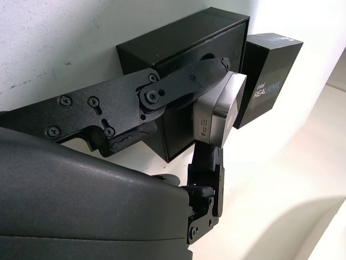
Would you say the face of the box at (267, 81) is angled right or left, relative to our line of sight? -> right
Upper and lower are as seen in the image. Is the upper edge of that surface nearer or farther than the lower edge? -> nearer
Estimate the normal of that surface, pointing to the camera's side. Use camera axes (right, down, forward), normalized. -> x=0.67, y=0.50, z=-0.55
